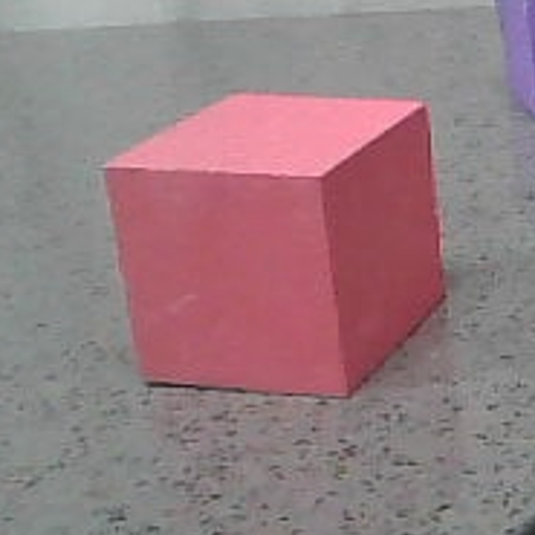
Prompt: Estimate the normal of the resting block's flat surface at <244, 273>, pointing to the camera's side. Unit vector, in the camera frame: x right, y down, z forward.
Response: x=-0.50, y=0.40, z=-0.77

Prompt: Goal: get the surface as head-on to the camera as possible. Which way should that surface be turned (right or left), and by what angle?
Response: Turn it 34 deg right.

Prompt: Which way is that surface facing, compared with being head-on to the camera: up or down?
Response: Down.

